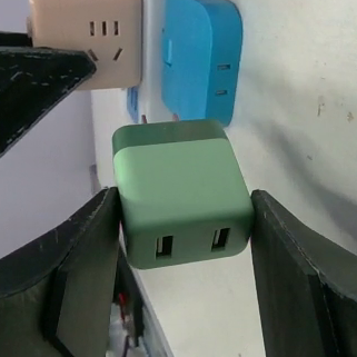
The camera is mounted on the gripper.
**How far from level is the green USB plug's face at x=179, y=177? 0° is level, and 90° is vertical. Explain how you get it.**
Normal (right, down, forward): x=0.06, y=-0.65, z=-0.76
Up: x=-0.95, y=0.12, z=-0.28
Result: 85°

